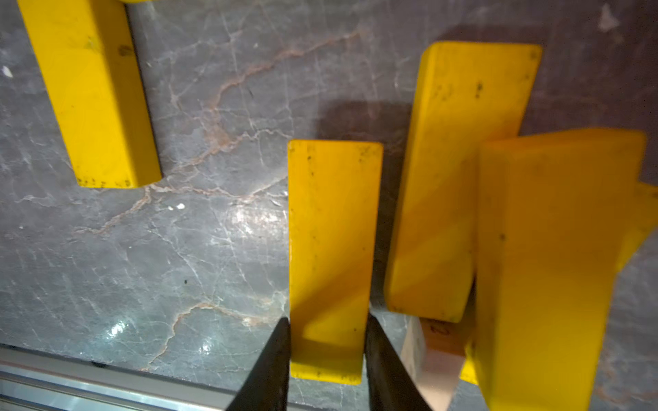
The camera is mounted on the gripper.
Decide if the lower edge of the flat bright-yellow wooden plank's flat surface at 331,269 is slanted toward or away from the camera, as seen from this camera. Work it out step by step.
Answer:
Normal (right, down, forward): [-0.06, 0.23, -0.97]
Result: Away from the camera
